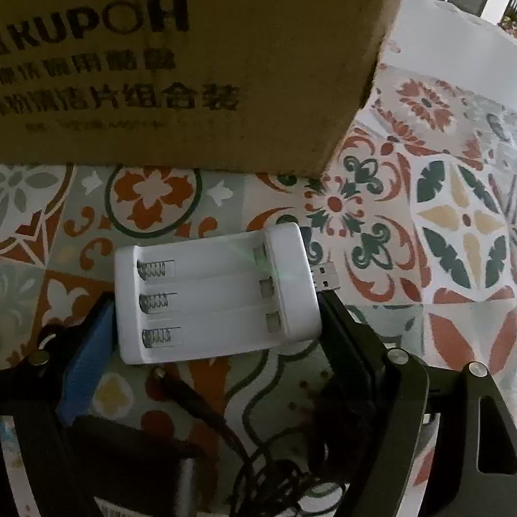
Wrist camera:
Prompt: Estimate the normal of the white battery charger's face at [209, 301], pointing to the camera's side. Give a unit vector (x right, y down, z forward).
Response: [0.08, -0.27, -0.96]

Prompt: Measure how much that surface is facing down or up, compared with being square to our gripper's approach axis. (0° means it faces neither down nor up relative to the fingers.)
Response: 39 degrees up

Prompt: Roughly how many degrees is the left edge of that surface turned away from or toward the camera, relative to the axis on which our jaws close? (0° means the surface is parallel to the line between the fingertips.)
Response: 3 degrees away from the camera

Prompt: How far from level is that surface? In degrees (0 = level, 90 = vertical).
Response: 3 degrees

